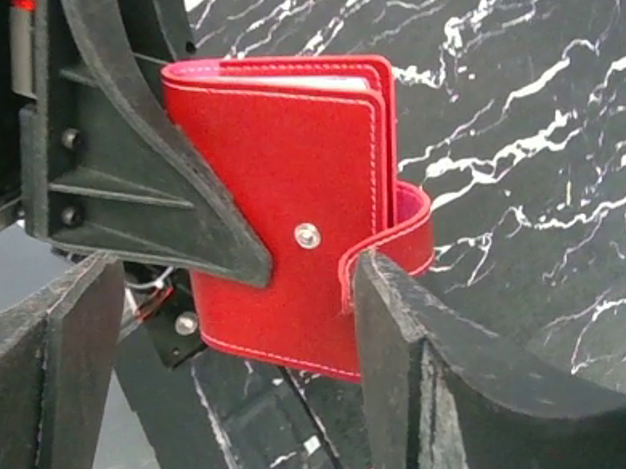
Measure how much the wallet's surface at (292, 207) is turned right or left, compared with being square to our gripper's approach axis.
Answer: Left by 27 degrees.
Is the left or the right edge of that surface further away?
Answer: Left.
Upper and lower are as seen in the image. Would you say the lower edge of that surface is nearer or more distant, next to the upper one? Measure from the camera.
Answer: More distant.
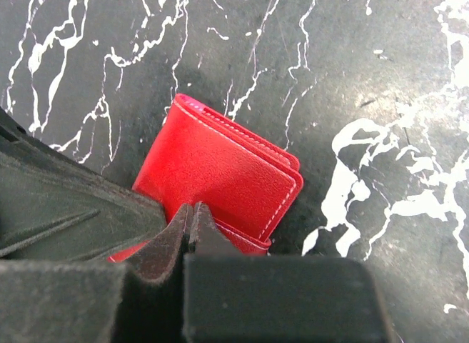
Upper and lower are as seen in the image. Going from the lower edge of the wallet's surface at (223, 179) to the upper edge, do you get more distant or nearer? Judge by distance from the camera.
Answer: Nearer.
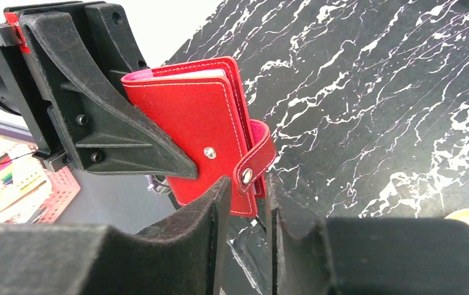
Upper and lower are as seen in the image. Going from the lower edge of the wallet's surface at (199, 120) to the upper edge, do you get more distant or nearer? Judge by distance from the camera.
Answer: Nearer.
